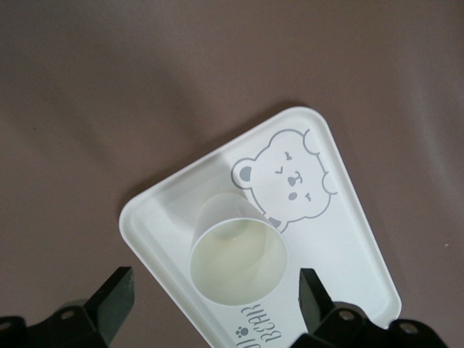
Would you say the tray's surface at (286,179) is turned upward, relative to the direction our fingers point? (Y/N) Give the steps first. Normal (right, down, forward): [0.16, 0.27, -0.95]
Fingers: [0.01, -0.08, 1.00]
Result: N
